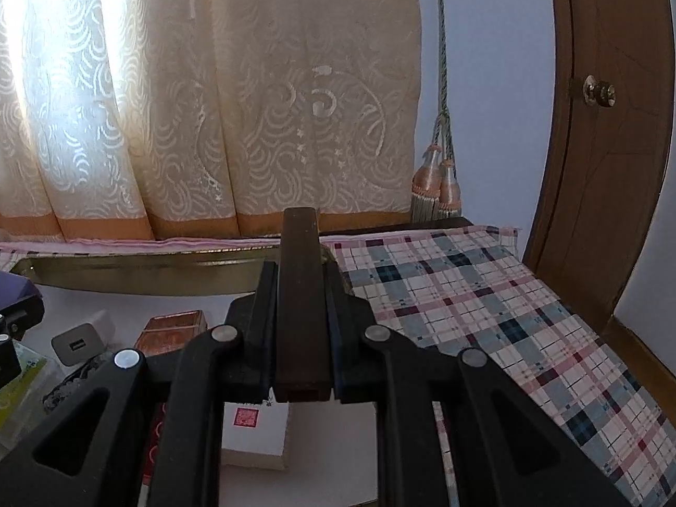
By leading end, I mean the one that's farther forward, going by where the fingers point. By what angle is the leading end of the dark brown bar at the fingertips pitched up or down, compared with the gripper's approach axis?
up by 11 deg
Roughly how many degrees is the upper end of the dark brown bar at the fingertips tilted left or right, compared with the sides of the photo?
0 deg
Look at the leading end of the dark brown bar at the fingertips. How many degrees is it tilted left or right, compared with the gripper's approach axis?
right by 1 deg
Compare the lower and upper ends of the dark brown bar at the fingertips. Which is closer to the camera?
lower
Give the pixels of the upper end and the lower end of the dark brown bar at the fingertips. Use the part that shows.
(301, 208) and (302, 401)
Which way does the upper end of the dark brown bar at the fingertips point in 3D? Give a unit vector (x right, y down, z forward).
x=-0.10, y=-0.61, z=0.79
